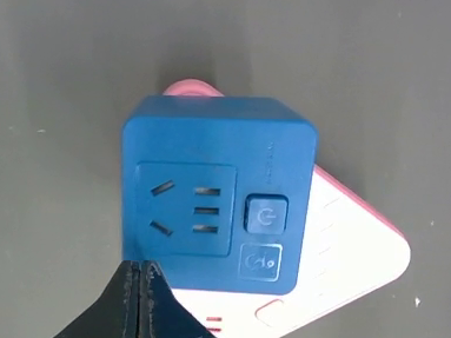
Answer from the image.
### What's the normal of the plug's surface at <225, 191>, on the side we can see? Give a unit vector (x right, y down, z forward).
x=0.10, y=0.22, z=-0.97

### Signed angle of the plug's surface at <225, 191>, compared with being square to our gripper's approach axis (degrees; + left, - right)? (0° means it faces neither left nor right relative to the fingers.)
4

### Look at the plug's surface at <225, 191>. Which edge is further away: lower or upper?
lower

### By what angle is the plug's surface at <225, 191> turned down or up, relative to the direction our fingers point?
32 deg up

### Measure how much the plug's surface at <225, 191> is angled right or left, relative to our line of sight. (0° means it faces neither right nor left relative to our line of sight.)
6 deg right

